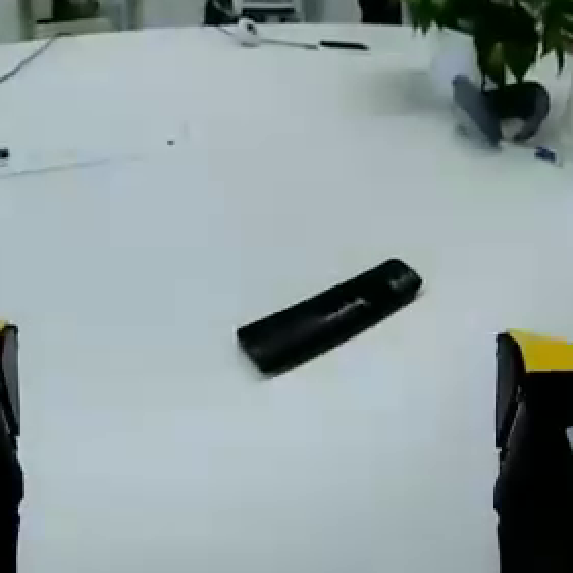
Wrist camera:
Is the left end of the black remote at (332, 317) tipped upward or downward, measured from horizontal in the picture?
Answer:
down
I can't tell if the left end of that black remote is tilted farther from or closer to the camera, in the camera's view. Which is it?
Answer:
closer
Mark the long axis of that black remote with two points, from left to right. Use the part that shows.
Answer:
(245, 357) and (416, 271)
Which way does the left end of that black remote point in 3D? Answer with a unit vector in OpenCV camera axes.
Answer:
x=-0.83, y=0.35, z=-0.43
